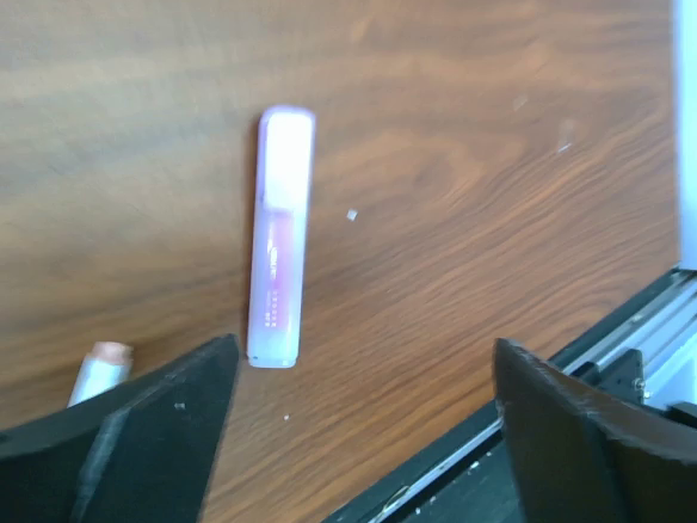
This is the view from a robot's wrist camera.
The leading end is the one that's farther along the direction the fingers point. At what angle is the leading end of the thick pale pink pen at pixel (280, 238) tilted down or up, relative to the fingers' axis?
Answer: Up by 50 degrees.
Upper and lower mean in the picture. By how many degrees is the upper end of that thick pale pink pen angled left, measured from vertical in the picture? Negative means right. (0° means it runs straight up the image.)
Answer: -4
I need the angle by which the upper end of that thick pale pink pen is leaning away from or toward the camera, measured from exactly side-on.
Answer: Toward by 5 degrees.
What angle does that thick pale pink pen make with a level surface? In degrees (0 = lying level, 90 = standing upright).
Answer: 4 degrees.
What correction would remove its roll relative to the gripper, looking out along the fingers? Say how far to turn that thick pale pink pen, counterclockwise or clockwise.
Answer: Turn it counterclockwise by 7 degrees.
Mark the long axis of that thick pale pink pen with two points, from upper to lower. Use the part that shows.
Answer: (290, 106) and (272, 367)
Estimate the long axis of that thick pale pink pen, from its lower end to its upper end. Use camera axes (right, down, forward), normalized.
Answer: [0.09, -0.99, -0.12]
